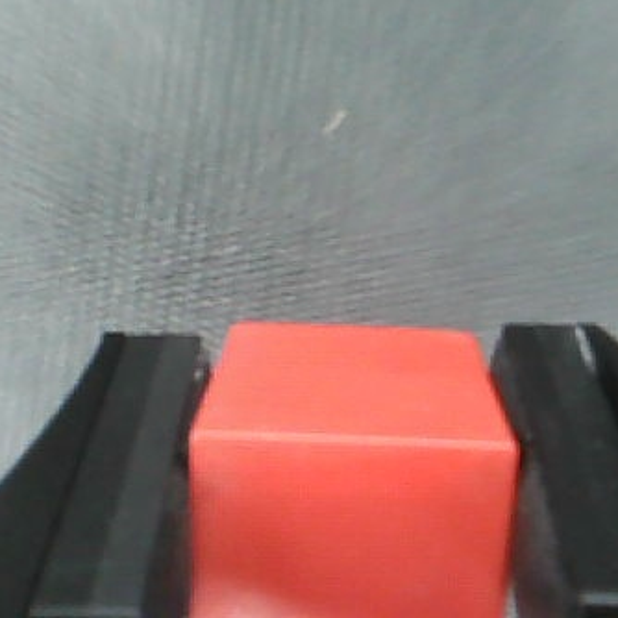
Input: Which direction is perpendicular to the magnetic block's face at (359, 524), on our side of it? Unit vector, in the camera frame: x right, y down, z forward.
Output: (-0.04, 0.46, -0.89)
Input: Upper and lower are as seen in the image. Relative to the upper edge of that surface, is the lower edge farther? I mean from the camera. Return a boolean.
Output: true
